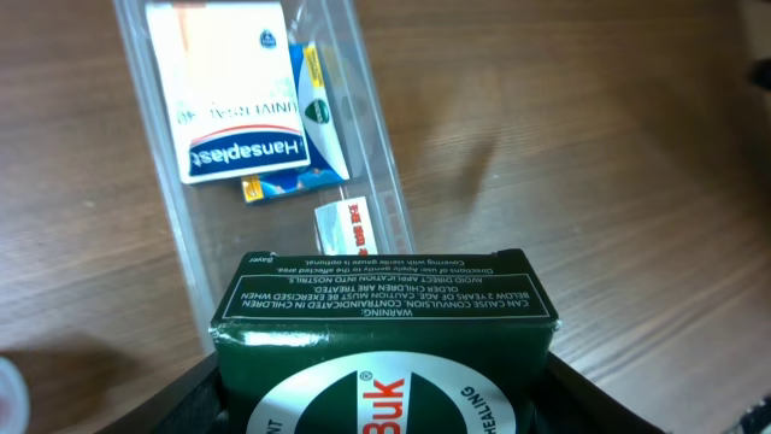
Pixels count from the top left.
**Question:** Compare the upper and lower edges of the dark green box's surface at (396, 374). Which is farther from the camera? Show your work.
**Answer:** Normal (right, down, forward): [0.03, 0.38, -0.93]
Result: lower

